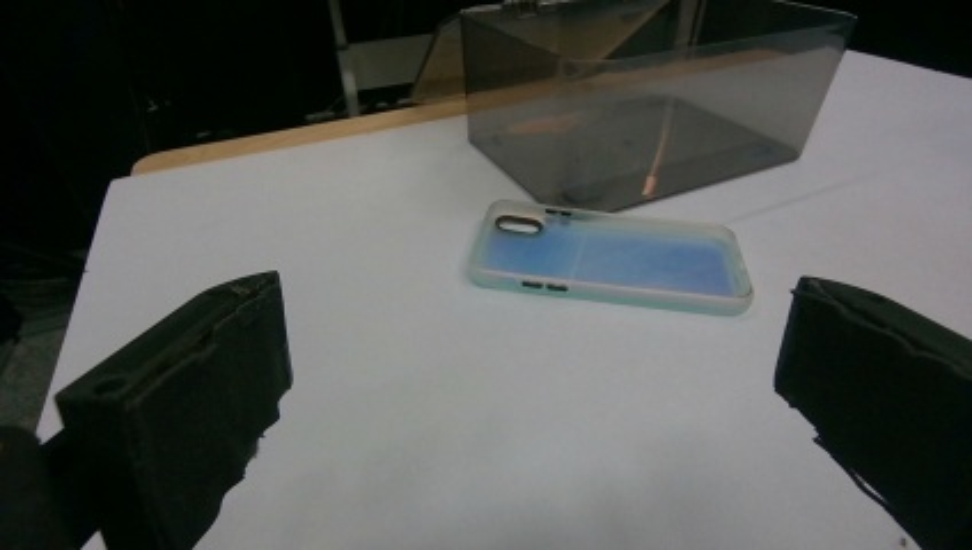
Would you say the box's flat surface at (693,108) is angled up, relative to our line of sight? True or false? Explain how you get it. Normal (right, down, forward): [0.42, 0.57, -0.71]
Result: False
